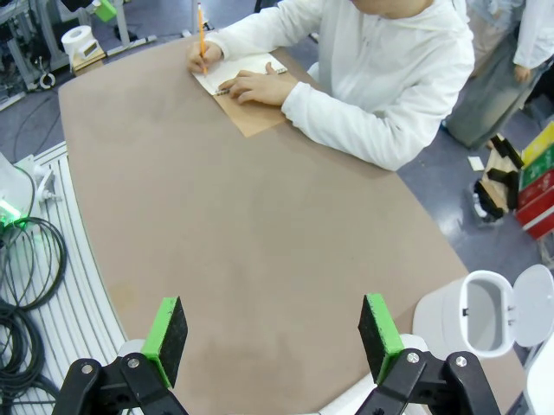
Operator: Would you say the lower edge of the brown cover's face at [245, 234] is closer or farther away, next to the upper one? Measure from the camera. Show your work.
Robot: Normal (right, down, forward): x=0.13, y=-0.46, z=-0.88
Result: Closer
